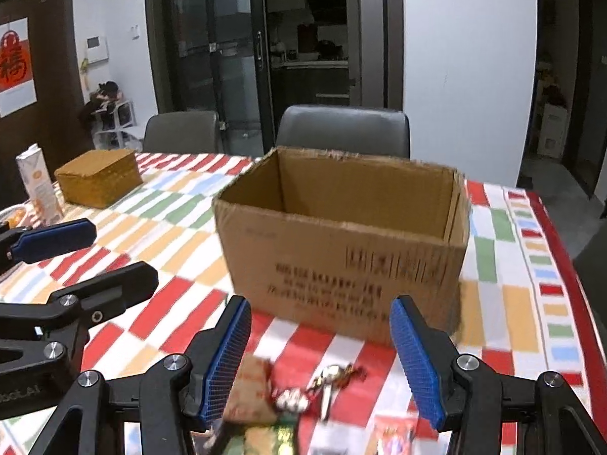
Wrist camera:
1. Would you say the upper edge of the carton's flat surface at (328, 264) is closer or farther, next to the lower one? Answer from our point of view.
closer
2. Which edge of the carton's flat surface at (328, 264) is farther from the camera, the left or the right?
left
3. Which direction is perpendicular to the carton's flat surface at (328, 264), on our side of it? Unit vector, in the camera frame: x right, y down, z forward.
(-0.40, 0.55, -0.73)
